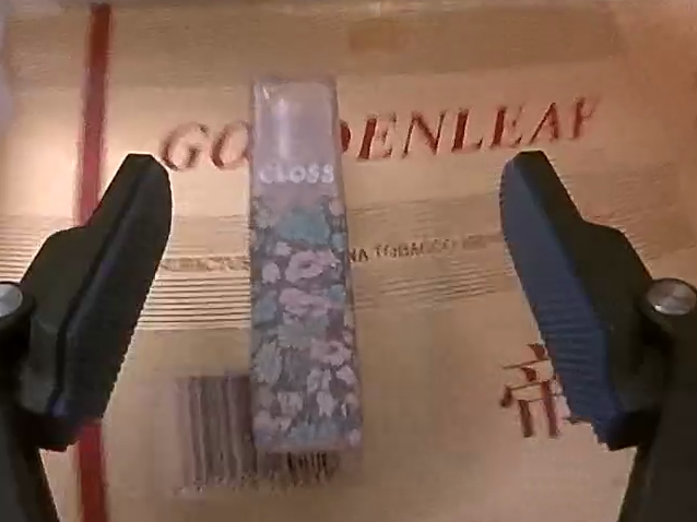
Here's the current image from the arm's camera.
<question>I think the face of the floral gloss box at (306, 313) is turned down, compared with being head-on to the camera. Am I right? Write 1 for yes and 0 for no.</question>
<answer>0</answer>
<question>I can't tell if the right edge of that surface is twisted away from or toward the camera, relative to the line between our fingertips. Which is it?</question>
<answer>away</answer>
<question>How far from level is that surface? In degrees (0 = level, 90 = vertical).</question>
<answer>3 degrees</answer>
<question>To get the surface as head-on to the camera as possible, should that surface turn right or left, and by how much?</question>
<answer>turn it left by 7 degrees</answer>
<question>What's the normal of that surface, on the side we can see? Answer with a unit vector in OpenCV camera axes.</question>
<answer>(0.17, -0.26, -0.95)</answer>
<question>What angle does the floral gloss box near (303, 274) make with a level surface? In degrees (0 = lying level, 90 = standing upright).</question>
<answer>2 degrees</answer>
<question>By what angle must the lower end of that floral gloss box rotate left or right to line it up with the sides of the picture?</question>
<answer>turn it left by 3 degrees</answer>
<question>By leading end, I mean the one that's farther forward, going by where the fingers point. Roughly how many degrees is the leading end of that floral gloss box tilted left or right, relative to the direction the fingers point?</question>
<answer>left by 5 degrees</answer>
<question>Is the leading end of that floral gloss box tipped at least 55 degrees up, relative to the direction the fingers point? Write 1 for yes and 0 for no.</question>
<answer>0</answer>
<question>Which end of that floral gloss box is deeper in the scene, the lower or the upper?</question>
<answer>upper</answer>
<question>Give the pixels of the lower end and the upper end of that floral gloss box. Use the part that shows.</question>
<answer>(315, 466) and (295, 80)</answer>
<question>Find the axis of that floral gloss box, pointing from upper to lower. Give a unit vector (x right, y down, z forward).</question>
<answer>(0.07, 0.96, -0.27)</answer>
